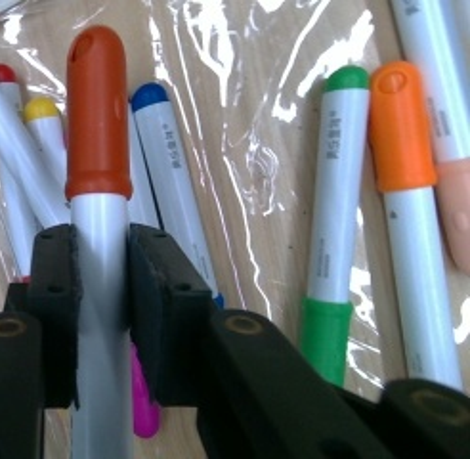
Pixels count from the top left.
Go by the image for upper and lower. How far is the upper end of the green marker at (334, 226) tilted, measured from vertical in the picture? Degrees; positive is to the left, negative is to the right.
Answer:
-5
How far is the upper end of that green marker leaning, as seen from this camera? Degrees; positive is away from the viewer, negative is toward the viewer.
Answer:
-2
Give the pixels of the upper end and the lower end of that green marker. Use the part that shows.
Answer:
(348, 66) and (320, 380)
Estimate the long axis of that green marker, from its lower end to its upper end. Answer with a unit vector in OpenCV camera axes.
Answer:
(0.07, -1.00, -0.06)
